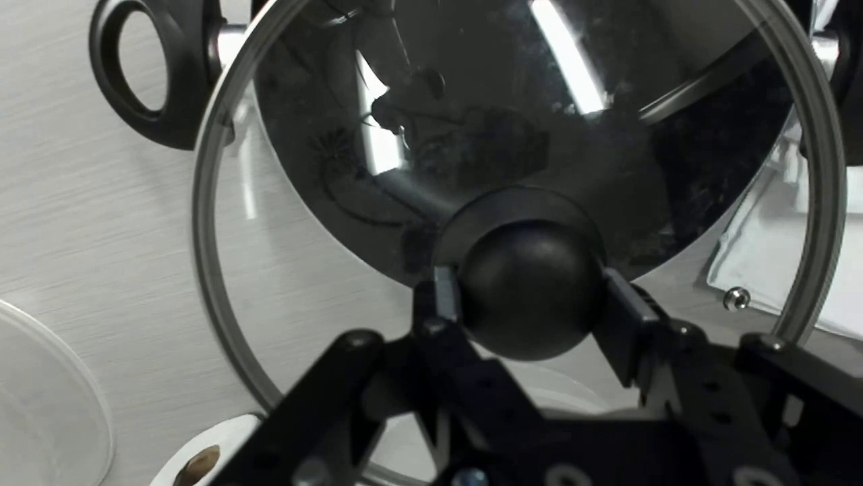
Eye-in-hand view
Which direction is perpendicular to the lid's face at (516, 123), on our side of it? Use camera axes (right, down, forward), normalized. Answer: (-0.01, 0.29, -0.96)
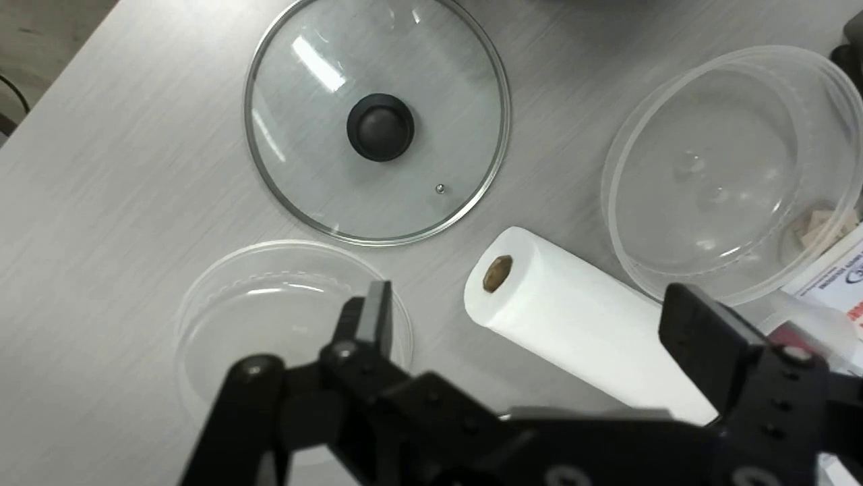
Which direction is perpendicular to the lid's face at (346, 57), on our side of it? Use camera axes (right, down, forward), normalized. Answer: (0.12, 0.39, -0.91)
